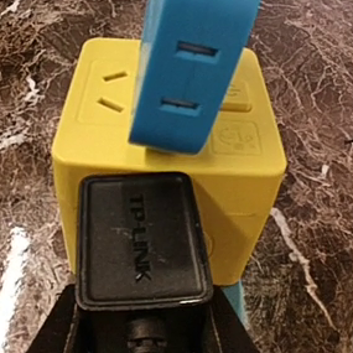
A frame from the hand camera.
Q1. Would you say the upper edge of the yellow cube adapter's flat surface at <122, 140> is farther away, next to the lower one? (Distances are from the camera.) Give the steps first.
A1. Normal (right, down, forward): [0.10, -0.64, -0.76]
Result: Yes

